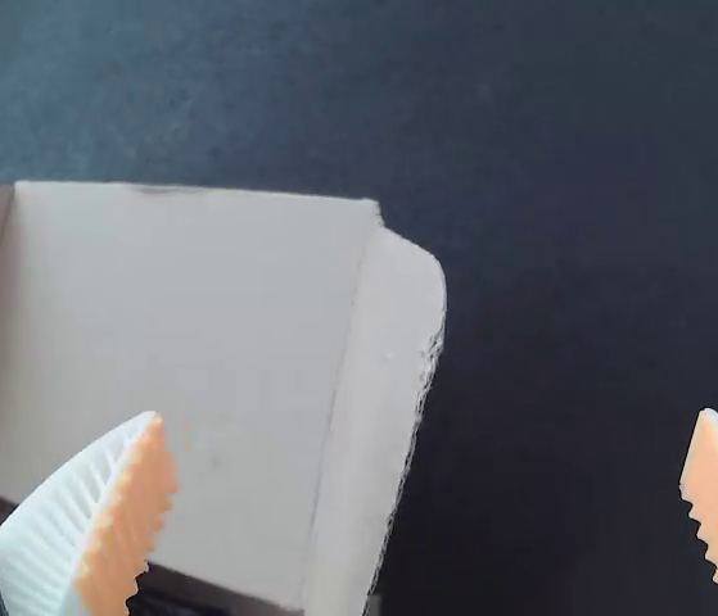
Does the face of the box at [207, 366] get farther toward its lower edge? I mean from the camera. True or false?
False.
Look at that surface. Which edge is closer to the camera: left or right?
The right edge.
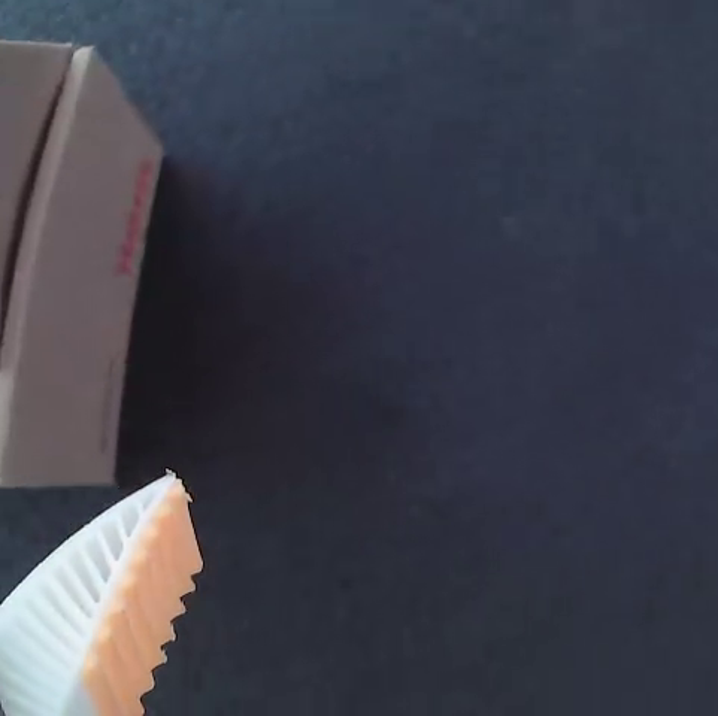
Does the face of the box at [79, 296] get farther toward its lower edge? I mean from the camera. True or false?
True.
